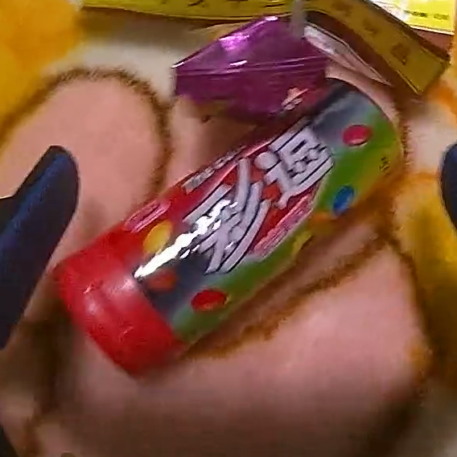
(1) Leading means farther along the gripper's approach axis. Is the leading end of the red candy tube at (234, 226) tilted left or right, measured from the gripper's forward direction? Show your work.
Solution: Ends: right (377, 104); left (84, 334)
Axis, left to right (right, down, forward): x=0.77, y=-0.62, z=0.15
Fingers: x=0.03, y=-0.63, z=0.78
Result: Right.
